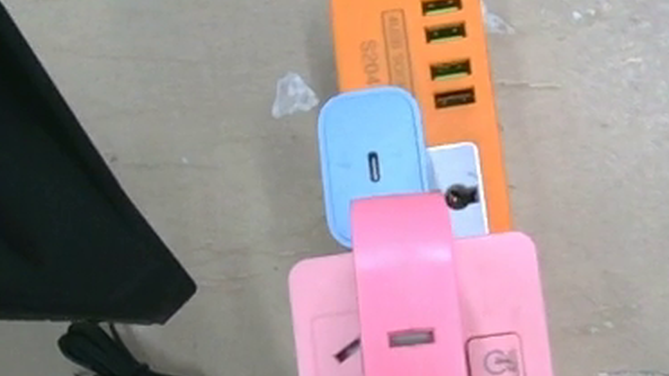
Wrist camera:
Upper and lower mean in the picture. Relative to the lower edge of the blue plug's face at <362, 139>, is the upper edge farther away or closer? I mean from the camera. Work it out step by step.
Normal (right, down, forward): (-0.21, -0.27, -0.94)
Result: Farther away

